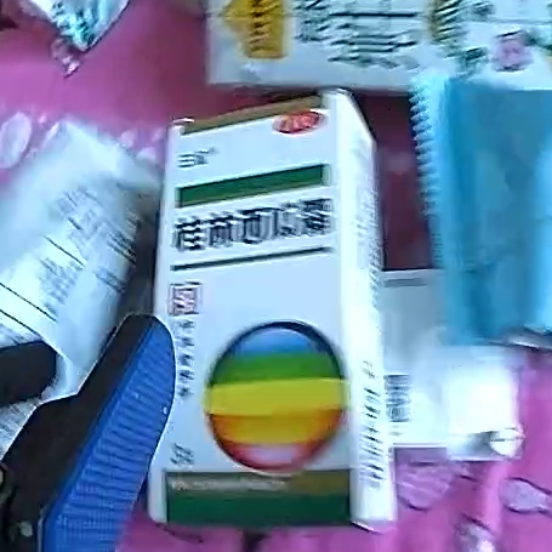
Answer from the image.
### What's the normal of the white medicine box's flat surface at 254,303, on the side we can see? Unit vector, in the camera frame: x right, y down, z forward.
(-0.40, -0.35, -0.85)

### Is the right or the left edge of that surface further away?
the left edge

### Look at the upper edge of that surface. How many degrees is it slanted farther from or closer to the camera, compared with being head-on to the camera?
farther from the camera by 21 deg

